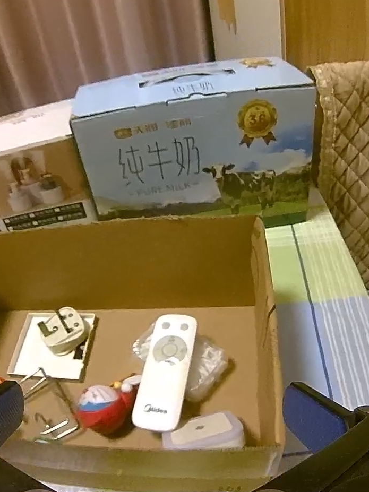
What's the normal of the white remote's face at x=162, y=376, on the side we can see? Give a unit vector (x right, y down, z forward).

x=-0.15, y=-0.70, z=-0.70

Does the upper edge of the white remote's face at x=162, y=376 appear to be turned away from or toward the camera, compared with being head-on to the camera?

away from the camera

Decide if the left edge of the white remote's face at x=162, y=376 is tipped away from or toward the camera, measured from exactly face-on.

away from the camera

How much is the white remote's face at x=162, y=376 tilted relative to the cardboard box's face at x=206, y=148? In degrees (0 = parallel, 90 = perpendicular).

87 degrees

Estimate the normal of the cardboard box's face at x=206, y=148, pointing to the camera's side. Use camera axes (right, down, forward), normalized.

x=0.14, y=0.65, z=-0.75

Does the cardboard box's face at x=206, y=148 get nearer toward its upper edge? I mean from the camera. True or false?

true

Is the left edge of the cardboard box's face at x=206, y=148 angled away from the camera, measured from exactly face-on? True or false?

false

